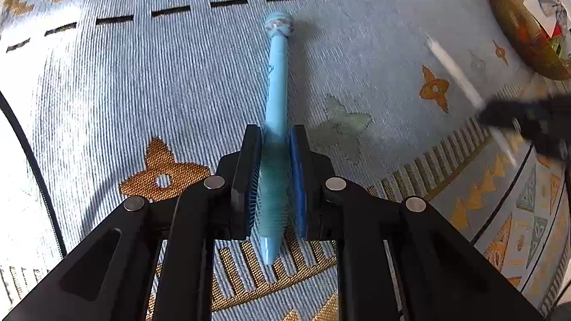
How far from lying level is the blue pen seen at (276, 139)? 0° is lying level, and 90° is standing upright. 1 degree.
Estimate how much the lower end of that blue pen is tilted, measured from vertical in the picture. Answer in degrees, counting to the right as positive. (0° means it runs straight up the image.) -2
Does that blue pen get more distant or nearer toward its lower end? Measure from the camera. Nearer.
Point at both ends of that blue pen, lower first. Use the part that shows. (270, 266) and (280, 11)
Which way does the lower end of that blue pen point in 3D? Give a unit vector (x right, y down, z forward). [-0.02, 0.97, -0.23]
